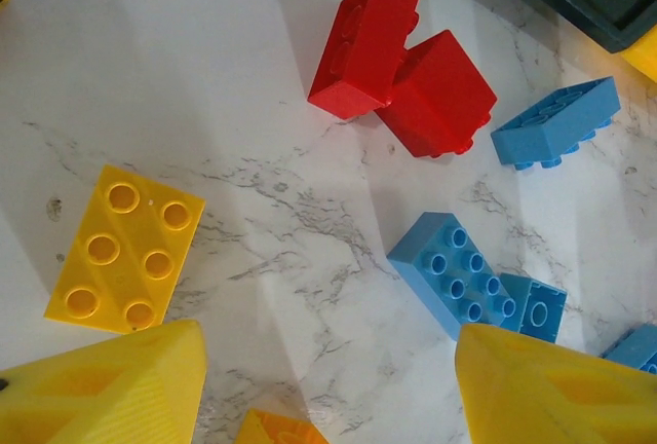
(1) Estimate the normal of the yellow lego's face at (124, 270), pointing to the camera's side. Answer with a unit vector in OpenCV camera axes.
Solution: x=0.46, y=0.06, z=-0.89
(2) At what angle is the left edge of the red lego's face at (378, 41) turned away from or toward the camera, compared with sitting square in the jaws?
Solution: 24 degrees toward the camera.
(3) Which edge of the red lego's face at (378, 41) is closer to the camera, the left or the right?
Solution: The left edge.
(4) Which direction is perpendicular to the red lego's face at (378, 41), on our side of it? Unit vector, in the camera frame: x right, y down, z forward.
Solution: x=0.40, y=0.04, z=-0.92
